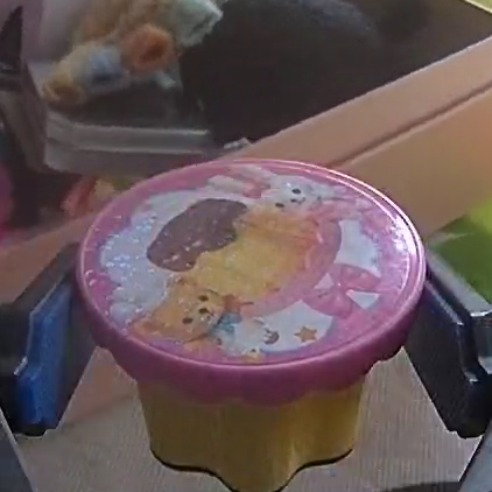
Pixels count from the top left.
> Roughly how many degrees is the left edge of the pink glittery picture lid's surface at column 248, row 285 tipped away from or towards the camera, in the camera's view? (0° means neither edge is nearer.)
away from the camera by 4°
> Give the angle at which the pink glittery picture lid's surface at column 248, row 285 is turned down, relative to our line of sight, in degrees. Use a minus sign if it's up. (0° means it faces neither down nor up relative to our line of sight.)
-42
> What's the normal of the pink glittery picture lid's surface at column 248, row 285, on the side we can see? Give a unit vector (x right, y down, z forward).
(-0.05, -0.70, -0.71)
